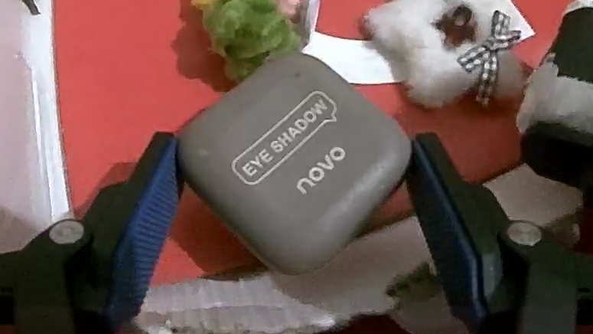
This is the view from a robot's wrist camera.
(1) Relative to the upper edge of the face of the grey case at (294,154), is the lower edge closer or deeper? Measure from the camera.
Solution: closer
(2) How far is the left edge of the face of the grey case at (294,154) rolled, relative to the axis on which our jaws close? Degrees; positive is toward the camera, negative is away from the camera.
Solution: 1
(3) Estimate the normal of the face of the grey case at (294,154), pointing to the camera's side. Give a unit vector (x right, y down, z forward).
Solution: x=0.03, y=-0.31, z=-0.95
